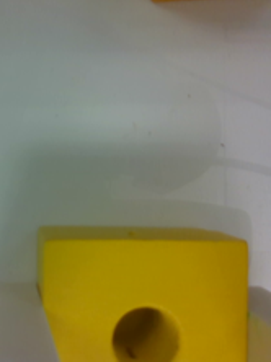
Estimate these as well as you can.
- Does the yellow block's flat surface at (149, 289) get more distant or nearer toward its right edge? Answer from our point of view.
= More distant
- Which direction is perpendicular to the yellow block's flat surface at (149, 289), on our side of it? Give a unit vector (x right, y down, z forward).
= (0.24, 0.03, -0.97)
